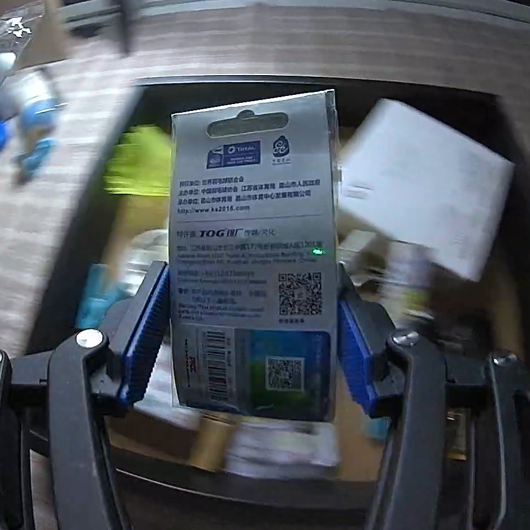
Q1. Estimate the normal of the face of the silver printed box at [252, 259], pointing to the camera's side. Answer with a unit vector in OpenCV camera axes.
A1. (-0.28, -0.04, -0.96)

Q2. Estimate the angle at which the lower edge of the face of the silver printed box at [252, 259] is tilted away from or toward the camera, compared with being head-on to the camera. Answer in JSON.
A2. {"direction": "toward", "degrees": 3}

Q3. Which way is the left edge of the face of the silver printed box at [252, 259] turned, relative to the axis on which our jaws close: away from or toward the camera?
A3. away

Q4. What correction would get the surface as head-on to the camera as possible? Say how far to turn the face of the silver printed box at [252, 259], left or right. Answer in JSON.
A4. {"turn": "right", "degrees": 18}

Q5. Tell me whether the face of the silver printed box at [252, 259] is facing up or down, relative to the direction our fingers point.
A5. up

